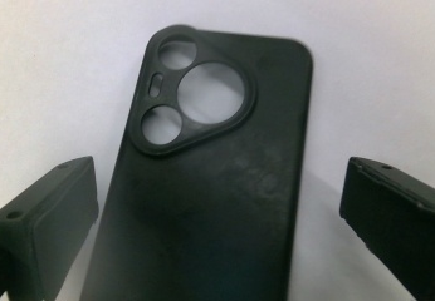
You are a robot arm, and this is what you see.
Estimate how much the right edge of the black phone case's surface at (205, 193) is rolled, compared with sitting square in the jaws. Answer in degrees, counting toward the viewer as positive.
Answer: 5
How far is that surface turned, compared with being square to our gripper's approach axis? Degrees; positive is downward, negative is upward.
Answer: -32
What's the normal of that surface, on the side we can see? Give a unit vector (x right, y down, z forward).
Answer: (0.01, -0.24, -0.97)
